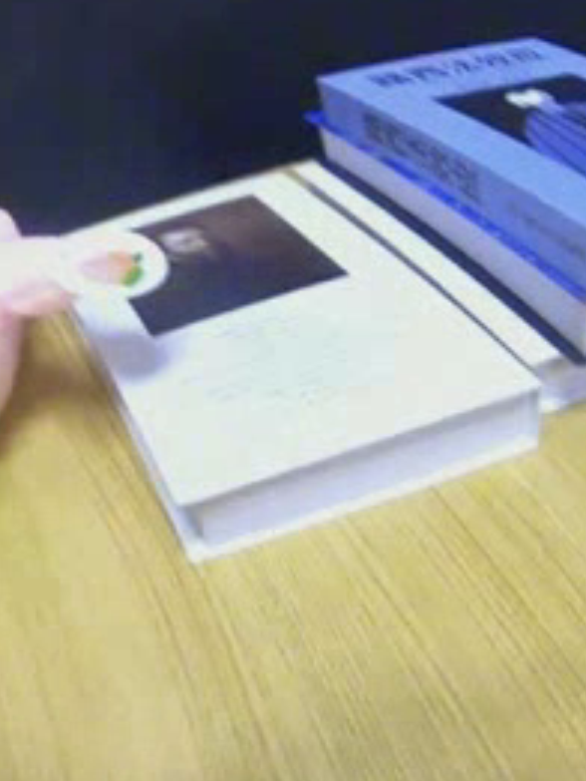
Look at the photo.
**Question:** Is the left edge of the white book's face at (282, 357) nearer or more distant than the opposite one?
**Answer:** More distant

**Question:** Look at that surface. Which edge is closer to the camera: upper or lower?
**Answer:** Lower

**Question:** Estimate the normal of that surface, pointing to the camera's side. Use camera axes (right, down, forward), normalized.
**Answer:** x=-0.12, y=-0.79, z=-0.61

